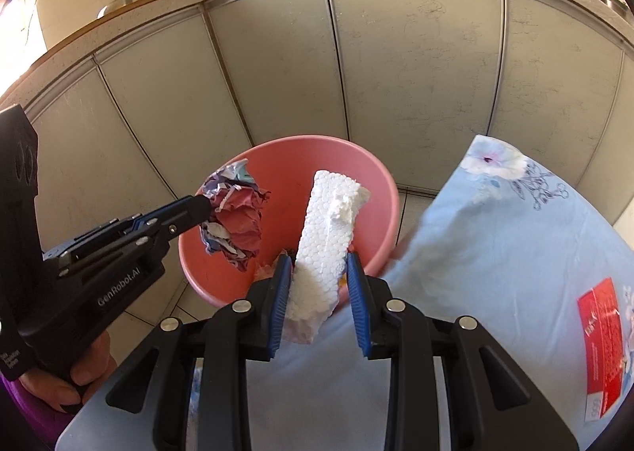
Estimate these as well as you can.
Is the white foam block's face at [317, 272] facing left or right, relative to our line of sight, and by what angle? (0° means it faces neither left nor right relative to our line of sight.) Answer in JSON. {"direction": "left", "degrees": 4}
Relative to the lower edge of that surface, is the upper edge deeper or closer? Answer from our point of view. Deeper
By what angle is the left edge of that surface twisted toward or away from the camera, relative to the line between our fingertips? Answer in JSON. {"direction": "away", "degrees": 4}
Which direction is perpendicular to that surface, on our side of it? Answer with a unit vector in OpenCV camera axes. x=-0.07, y=-0.48, z=-0.88
